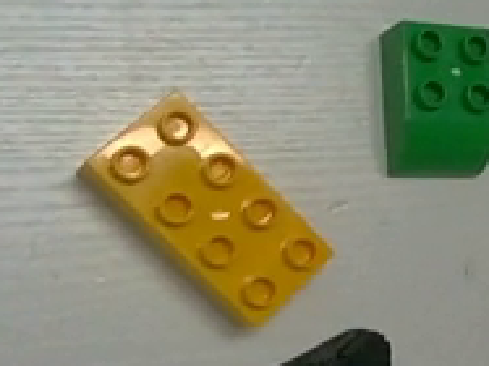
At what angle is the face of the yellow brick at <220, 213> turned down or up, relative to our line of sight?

6° up

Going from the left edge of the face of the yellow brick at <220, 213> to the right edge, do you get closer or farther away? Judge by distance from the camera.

Farther away

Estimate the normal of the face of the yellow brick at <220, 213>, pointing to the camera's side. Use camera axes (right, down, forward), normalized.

[0.21, -0.12, -0.97]

